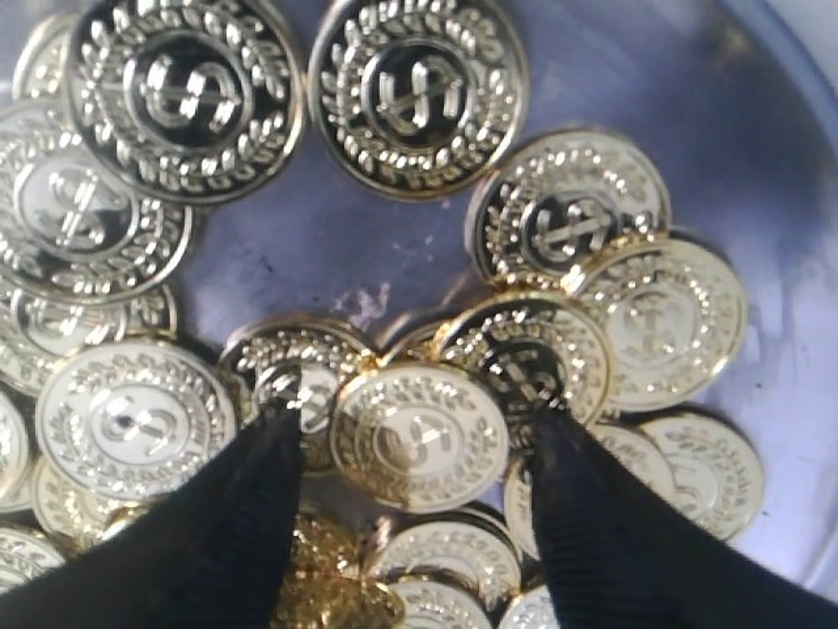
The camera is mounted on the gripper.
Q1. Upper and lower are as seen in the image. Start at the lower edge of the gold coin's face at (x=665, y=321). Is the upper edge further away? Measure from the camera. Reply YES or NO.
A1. NO

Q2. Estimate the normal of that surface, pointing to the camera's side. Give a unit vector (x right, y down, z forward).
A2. [0.03, 0.39, -0.92]

